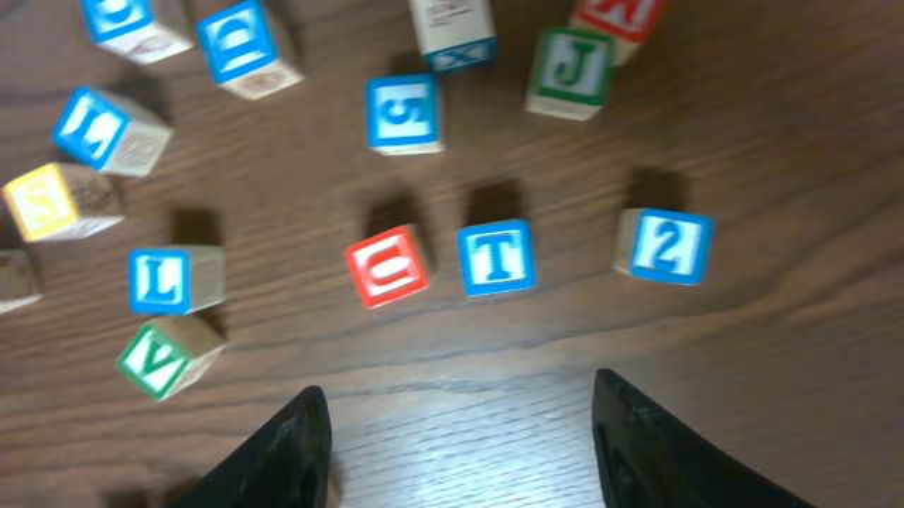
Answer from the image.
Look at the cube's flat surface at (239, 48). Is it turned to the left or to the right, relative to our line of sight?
left
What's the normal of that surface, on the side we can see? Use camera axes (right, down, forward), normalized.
[-0.08, 0.07, -0.99]
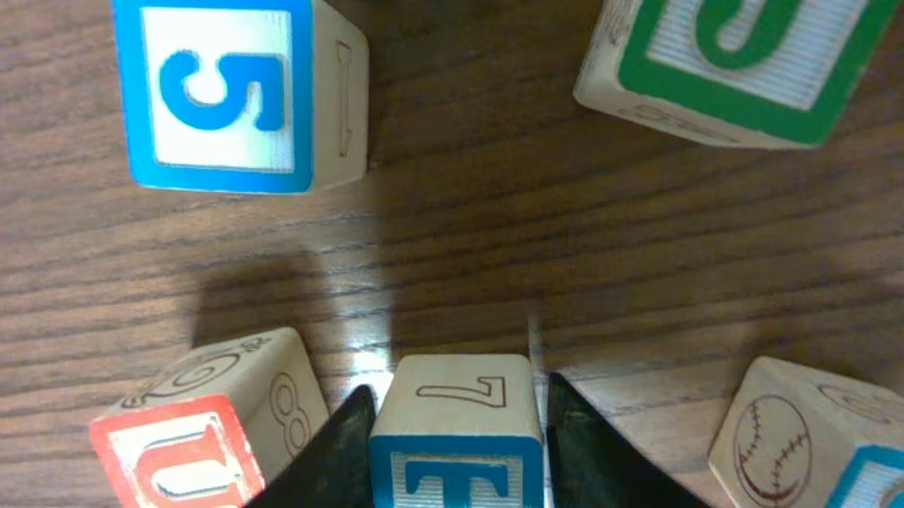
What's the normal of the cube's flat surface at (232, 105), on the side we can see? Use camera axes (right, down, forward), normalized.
[-0.07, 0.22, -0.97]
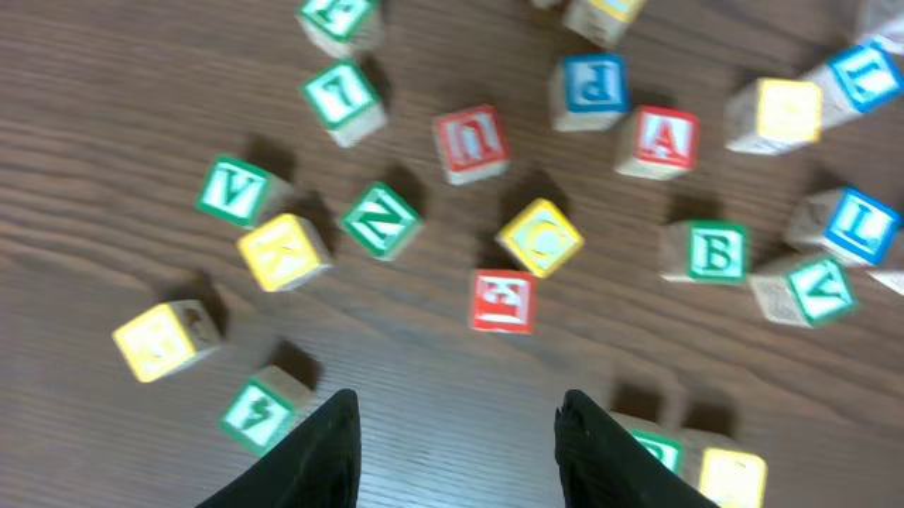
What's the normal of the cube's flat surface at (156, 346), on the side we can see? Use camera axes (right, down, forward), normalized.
[0.04, -0.04, -1.00]
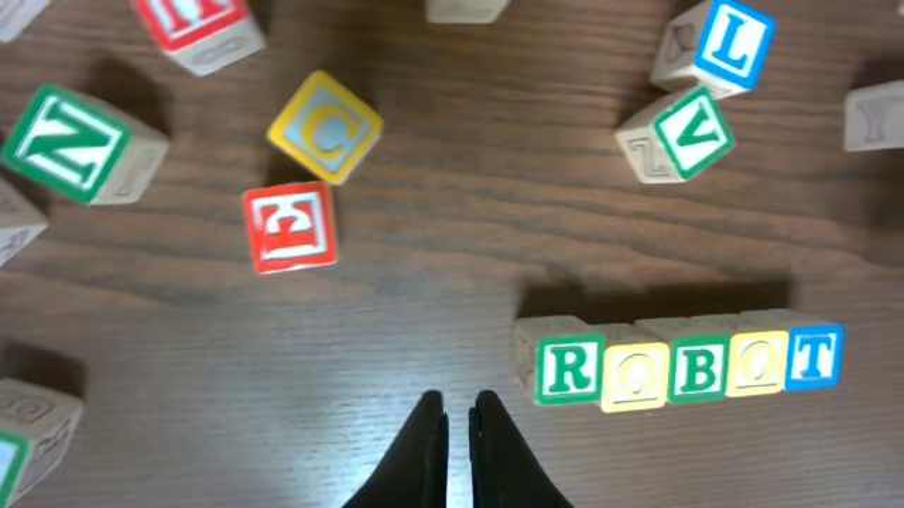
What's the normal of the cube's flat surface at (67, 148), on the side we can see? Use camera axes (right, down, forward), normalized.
[0.19, 0.13, -0.97]
